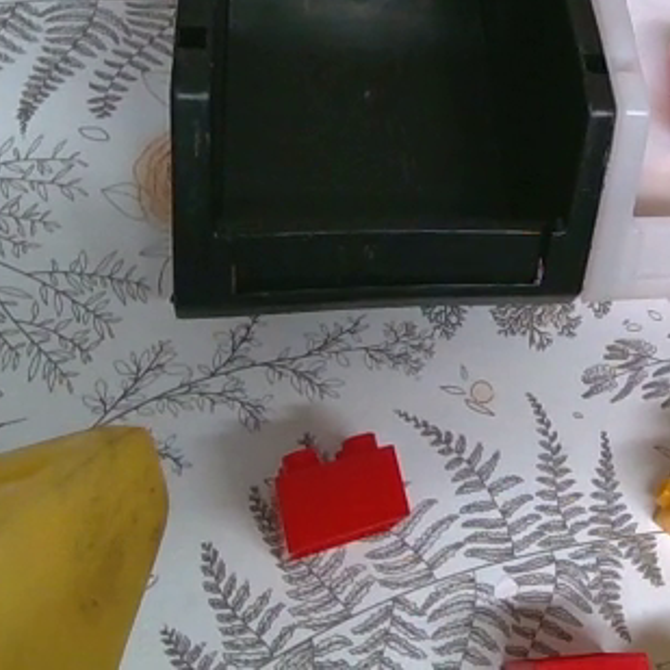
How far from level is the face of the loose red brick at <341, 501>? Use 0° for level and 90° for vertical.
2 degrees

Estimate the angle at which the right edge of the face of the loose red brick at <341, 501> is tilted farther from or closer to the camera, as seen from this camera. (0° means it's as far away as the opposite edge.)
farther by 4 degrees

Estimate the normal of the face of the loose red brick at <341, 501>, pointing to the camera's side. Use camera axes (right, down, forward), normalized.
x=0.06, y=-0.29, z=-0.96

